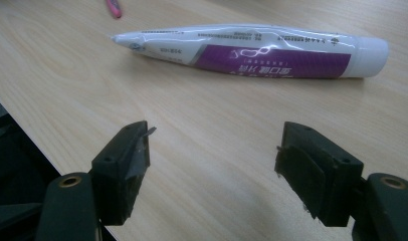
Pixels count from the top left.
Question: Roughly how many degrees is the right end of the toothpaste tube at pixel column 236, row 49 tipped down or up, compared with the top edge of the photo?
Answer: down by 4 degrees

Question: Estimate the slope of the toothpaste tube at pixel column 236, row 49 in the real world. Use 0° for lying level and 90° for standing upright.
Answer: 2 degrees

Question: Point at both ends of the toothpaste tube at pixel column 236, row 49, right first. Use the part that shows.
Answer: column 385, row 61 and column 112, row 40

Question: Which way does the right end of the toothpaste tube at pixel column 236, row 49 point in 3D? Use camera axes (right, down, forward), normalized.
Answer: [0.99, 0.12, -0.10]

